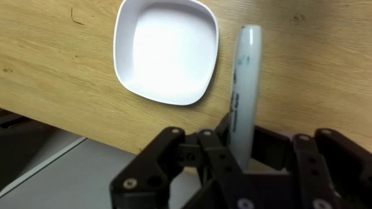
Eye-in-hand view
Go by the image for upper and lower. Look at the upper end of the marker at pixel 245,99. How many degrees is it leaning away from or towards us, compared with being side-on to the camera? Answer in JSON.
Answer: {"direction": "towards", "degrees": 7}
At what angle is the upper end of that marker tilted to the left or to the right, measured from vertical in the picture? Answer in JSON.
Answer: {"direction": "right", "degrees": 6}
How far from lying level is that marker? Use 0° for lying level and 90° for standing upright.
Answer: 10°.
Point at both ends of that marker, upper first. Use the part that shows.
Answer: 253,25 and 237,170
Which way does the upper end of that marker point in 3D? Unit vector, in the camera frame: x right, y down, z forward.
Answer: [0.06, -0.99, -0.16]
